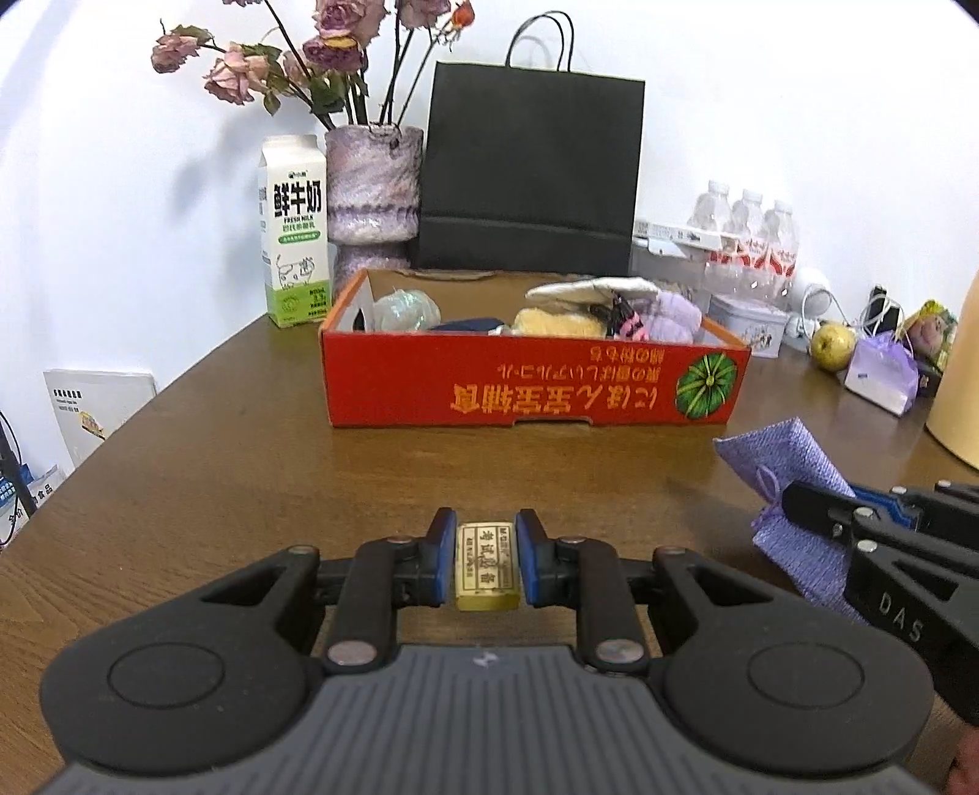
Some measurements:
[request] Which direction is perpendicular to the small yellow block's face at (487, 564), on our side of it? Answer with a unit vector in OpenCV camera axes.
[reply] (-0.05, -0.80, -0.60)
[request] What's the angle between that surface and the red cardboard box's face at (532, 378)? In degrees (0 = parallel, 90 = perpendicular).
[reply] 83°.
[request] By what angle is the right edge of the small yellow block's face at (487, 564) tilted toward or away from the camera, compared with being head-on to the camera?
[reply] 3° toward.
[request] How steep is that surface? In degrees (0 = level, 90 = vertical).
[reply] 12°.
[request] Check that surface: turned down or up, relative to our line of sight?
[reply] Up.
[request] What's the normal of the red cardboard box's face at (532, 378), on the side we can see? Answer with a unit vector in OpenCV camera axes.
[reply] (0.13, 0.48, -0.87)
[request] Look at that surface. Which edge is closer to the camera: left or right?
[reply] Left.
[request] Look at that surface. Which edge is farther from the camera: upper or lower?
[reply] Lower.
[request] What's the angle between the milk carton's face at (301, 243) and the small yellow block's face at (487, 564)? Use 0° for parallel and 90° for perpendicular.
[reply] 84°.
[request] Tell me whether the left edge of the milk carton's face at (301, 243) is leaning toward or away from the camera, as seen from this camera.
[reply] Toward.
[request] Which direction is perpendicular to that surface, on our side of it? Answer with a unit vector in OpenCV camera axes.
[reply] (0.59, 0.38, -0.71)
